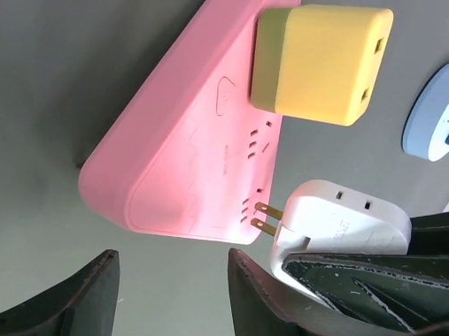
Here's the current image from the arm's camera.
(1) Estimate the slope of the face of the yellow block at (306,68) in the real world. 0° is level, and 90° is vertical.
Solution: 75 degrees.
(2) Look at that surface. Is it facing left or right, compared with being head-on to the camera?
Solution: Left.
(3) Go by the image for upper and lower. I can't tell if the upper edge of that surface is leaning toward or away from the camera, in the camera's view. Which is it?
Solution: Toward the camera.
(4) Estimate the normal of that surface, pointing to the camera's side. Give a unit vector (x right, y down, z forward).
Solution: x=-0.54, y=0.39, z=-0.75
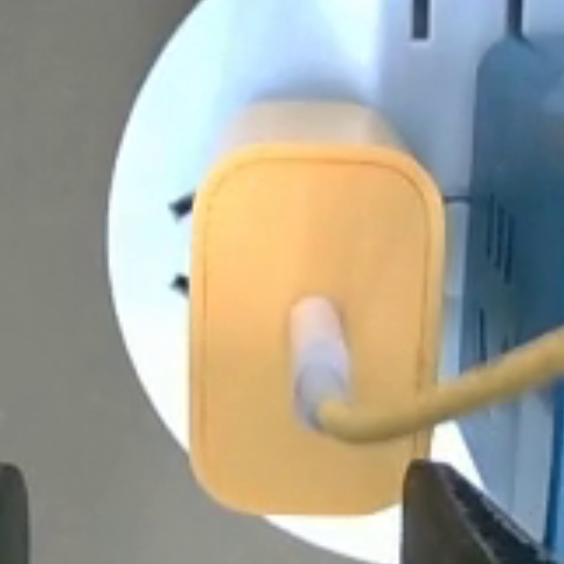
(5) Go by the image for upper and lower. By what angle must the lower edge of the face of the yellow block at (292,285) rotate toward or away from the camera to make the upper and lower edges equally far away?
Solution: Turn it toward the camera by 6 degrees.
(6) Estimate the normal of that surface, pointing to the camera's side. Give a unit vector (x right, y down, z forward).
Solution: x=0.05, y=0.11, z=-0.99
